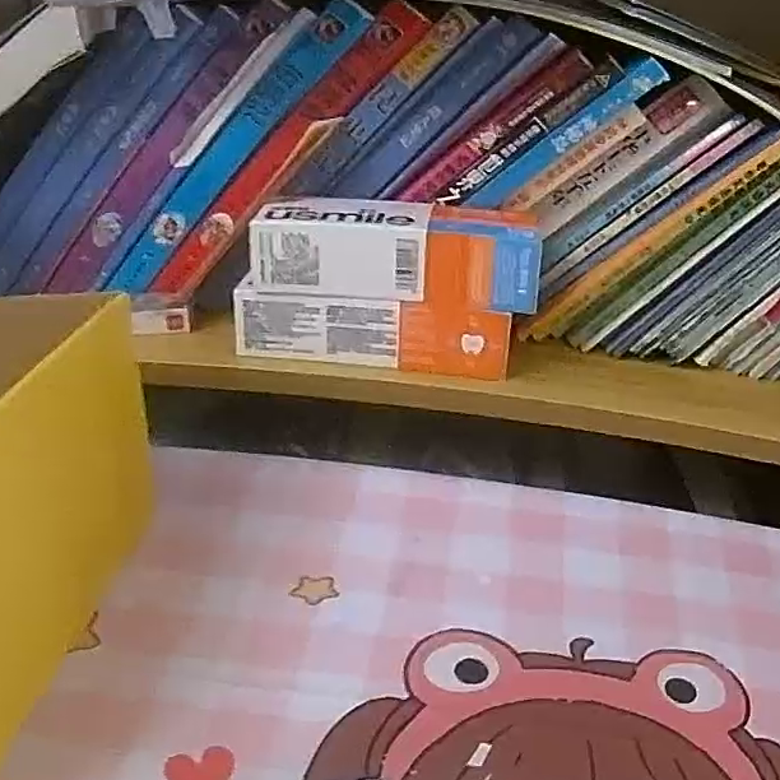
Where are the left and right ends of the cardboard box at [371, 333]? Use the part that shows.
[232, 326] and [510, 345]
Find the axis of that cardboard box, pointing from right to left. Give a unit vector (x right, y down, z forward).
[-0.99, -0.08, 0.13]
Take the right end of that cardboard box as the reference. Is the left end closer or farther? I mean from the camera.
Farther.
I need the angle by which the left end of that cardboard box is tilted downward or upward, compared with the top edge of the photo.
Up by 4 degrees.
